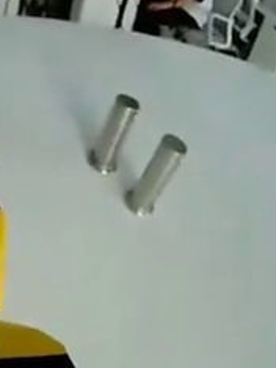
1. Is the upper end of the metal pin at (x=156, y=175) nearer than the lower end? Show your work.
Ends: upper (x=177, y=138); lower (x=133, y=212)
Axis, lower to upper (right, down, forward): [0.41, -0.67, -0.62]
Result: Yes.
